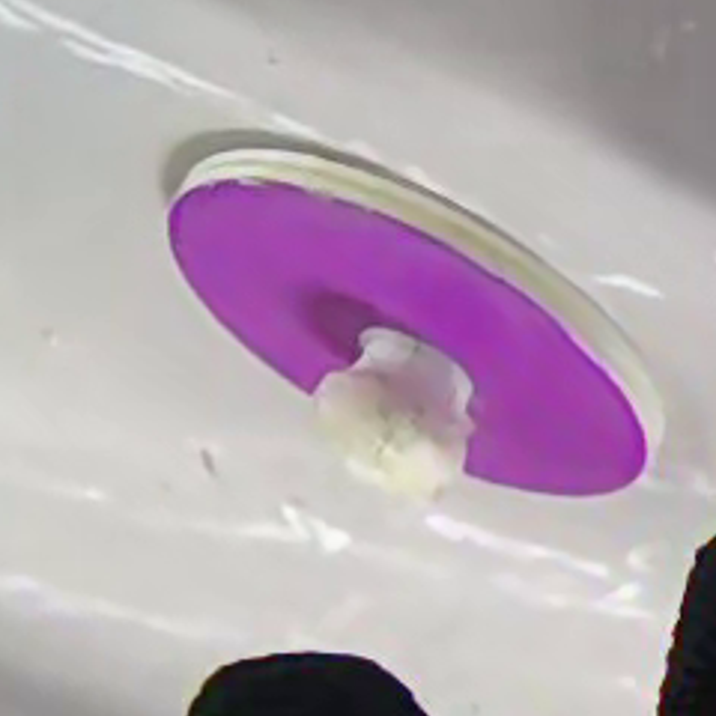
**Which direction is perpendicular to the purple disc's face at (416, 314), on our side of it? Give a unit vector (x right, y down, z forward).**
x=-0.45, y=0.79, z=-0.41

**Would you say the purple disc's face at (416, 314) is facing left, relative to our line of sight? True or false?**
true

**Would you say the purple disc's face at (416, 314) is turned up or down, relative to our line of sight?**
down

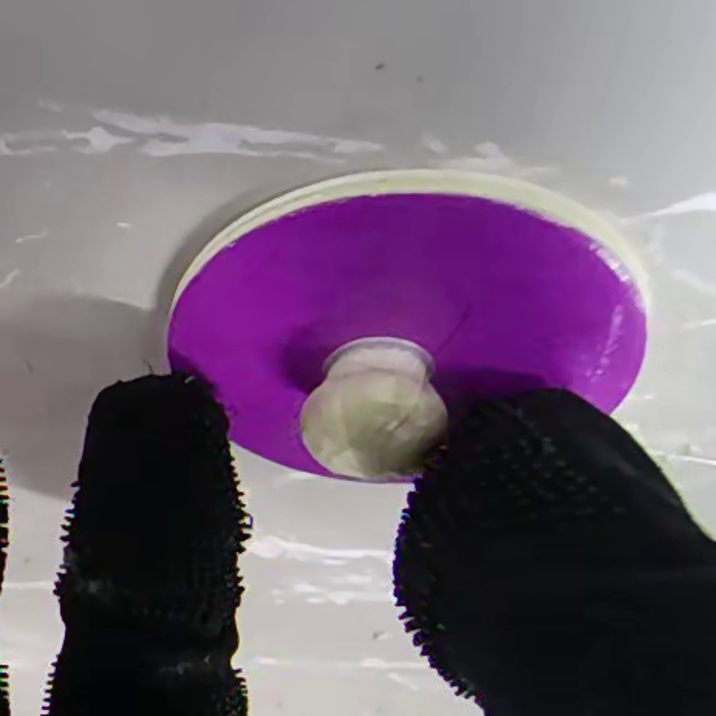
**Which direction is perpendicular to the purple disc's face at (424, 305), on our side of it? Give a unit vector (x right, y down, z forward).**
x=-0.07, y=0.69, z=-0.72

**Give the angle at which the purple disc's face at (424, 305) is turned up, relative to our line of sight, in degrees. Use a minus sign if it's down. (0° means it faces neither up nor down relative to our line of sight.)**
-41

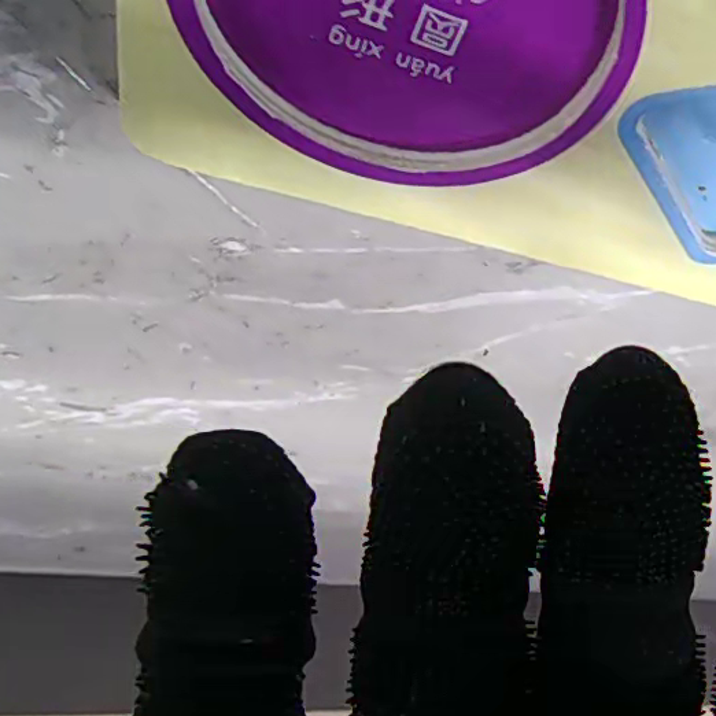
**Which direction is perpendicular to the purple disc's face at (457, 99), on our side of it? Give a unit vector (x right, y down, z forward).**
x=-0.06, y=0.88, z=-0.46

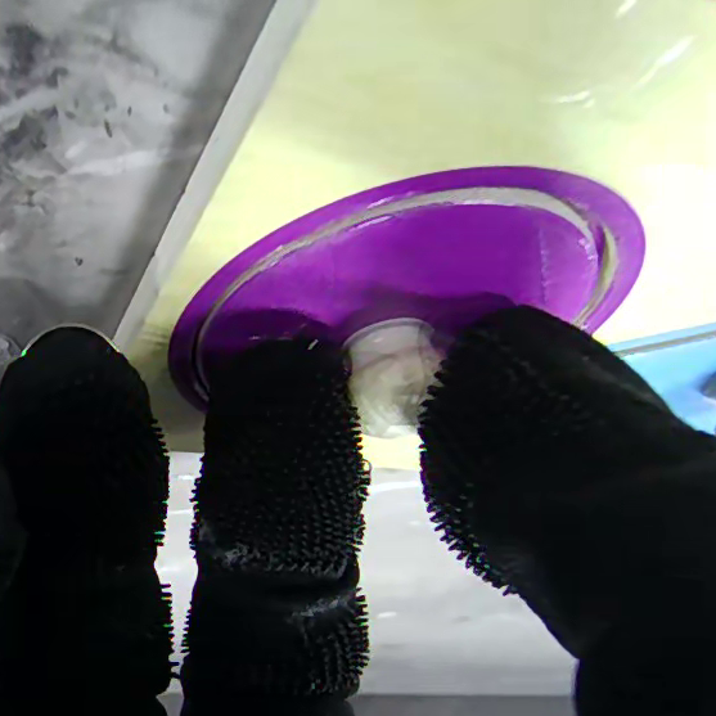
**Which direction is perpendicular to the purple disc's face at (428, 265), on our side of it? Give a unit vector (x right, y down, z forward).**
x=0.21, y=0.81, z=-0.55

